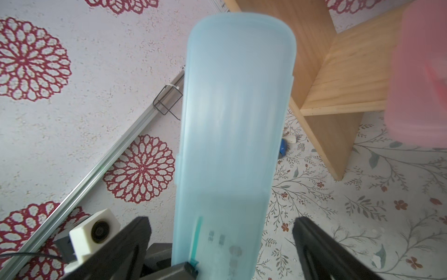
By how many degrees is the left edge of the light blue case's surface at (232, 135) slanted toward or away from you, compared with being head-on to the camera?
1 deg away

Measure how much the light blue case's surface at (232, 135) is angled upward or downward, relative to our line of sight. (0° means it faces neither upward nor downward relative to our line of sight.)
12 deg down

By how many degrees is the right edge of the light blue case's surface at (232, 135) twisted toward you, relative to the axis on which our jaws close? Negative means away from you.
5

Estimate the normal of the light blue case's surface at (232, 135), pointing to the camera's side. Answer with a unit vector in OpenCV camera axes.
[-0.08, 0.23, -0.97]

